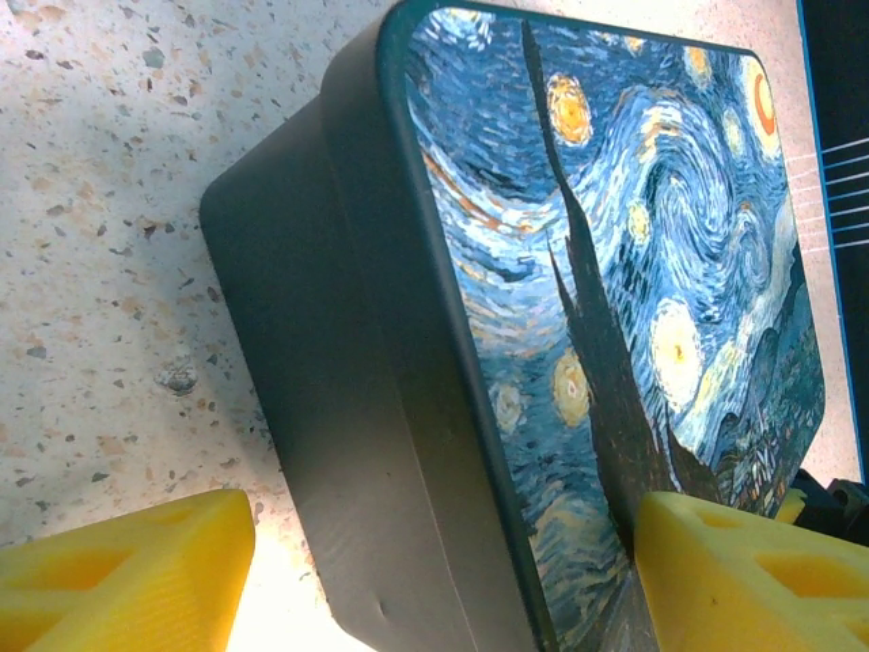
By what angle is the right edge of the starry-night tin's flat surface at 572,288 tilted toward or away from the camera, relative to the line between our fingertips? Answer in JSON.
{"direction": "away", "degrees": 43}
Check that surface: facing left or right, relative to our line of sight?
right
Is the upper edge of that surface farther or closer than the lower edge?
farther
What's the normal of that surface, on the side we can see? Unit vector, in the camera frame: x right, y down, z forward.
[0.67, -0.08, -0.74]
